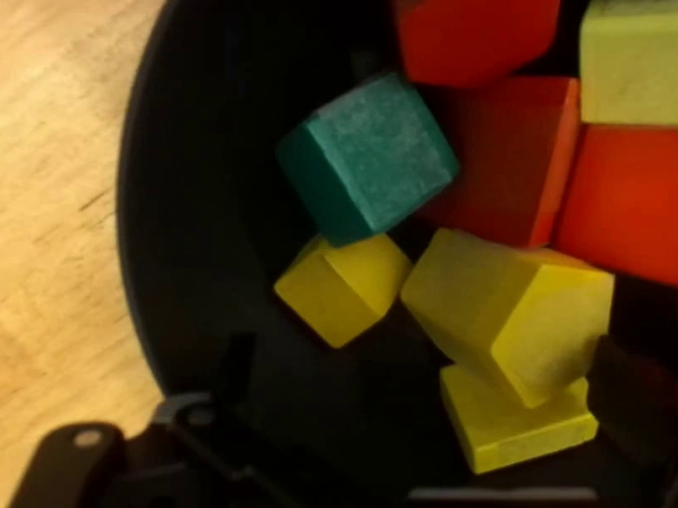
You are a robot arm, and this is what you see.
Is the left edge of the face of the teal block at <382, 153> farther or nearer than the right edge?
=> Nearer.
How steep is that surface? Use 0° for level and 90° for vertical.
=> 26°.
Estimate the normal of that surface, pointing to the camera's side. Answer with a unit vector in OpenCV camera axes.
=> [0.41, -0.02, -0.91]
